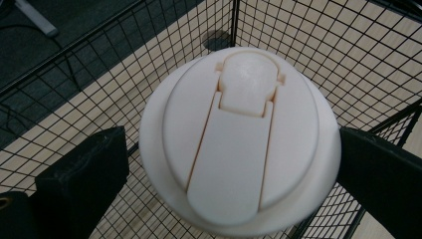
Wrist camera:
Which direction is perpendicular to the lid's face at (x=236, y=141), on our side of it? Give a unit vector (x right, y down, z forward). (-0.02, -0.43, -0.90)
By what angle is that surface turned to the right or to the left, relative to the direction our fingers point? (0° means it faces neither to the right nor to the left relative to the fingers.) 1° to the left
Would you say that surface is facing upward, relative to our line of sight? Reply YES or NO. YES
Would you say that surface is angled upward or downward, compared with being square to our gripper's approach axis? upward
